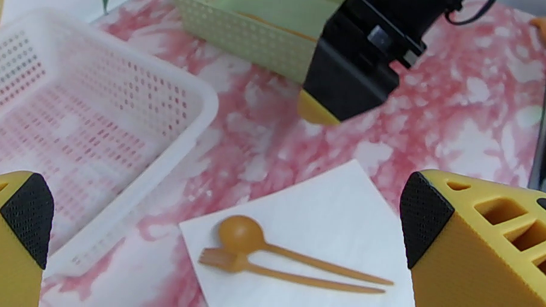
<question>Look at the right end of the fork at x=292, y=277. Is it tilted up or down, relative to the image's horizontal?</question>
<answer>down</answer>
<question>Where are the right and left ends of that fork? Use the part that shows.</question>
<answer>x=383, y=292 and x=201, y=253</answer>
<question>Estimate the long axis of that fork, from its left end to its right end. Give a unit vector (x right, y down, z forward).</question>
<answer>[0.96, 0.25, -0.10]</answer>
